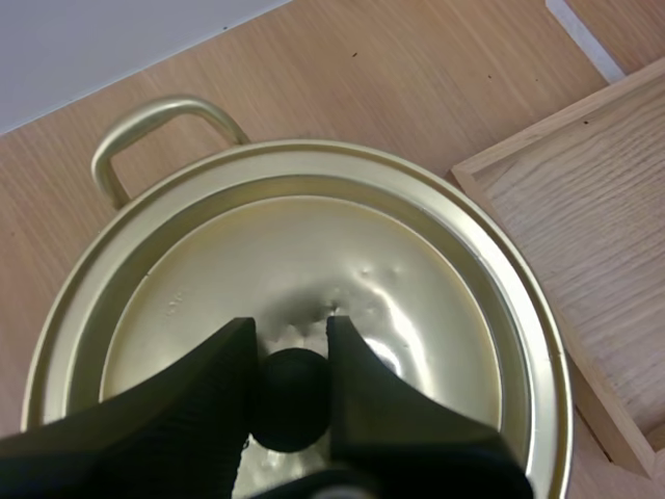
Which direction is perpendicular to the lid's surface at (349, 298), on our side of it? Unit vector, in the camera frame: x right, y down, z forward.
(-0.02, -0.20, -0.98)

